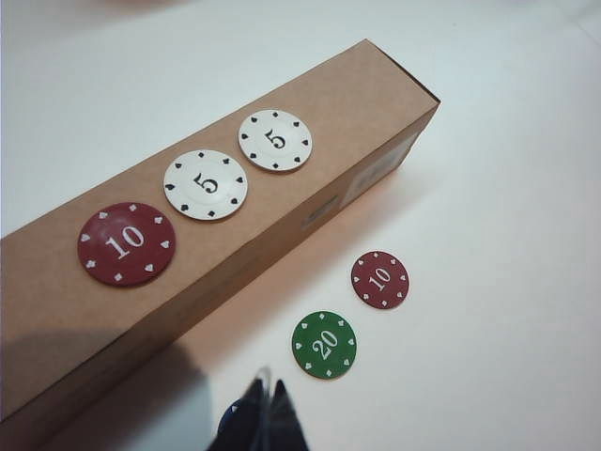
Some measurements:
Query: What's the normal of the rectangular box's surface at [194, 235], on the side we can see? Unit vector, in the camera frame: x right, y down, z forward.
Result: [0.23, -0.37, -0.90]
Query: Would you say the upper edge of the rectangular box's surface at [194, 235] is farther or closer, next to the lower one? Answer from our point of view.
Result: Farther
